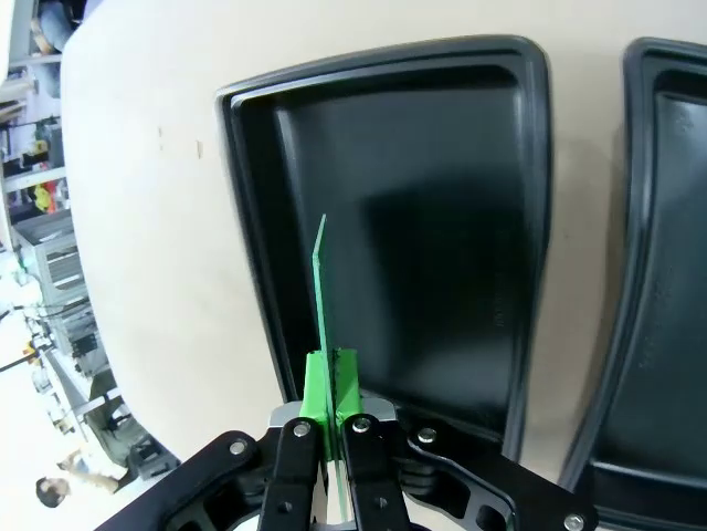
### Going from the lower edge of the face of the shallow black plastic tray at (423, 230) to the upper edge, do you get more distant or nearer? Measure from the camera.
nearer

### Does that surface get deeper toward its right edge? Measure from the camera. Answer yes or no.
no

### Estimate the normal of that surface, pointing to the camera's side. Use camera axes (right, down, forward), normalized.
(-0.56, 0.29, -0.77)

